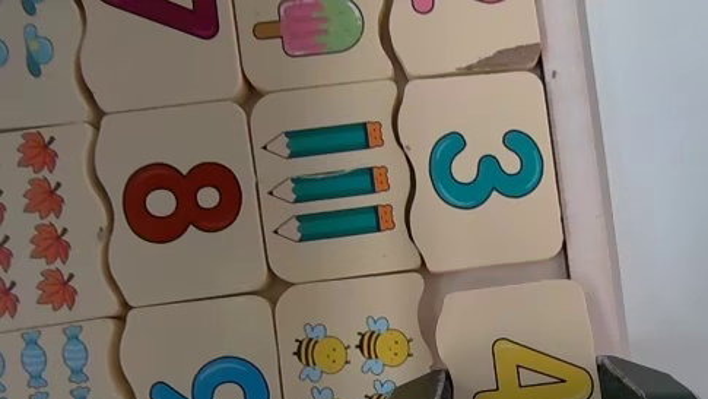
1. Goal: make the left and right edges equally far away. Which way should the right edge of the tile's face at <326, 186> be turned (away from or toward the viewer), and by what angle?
turn it away from the viewer by 10 deg
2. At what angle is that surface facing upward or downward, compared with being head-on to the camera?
up by 15 deg
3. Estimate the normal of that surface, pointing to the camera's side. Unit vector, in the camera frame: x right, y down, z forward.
(-0.13, -0.23, -0.96)
